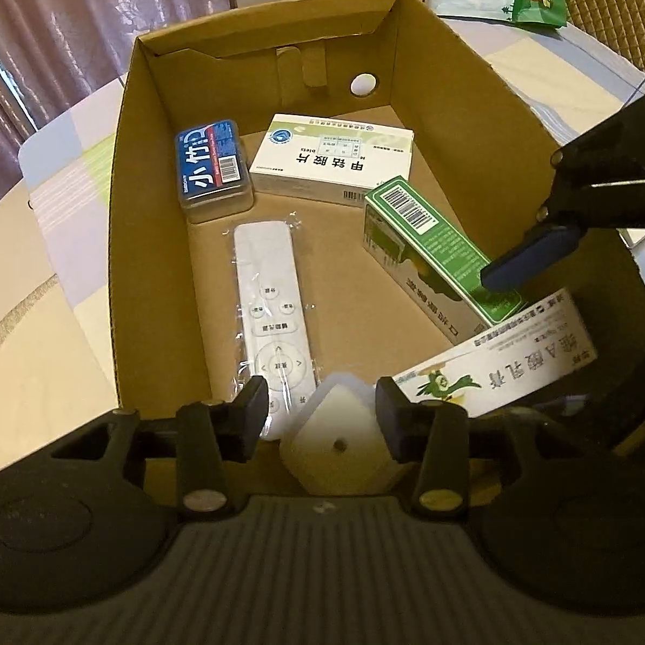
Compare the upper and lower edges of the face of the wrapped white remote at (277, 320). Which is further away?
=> The upper edge.
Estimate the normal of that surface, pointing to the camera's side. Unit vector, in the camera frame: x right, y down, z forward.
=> (0.08, -0.31, -0.95)
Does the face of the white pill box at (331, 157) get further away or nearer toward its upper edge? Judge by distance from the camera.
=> Further away.
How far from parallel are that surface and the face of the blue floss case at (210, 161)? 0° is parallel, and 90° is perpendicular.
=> 4 degrees.
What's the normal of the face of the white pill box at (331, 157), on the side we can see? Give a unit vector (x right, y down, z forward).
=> (-0.04, -0.35, -0.94)
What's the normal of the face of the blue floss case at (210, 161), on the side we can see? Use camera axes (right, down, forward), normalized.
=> (0.02, -0.36, -0.93)
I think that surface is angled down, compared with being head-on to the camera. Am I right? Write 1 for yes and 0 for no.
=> 0
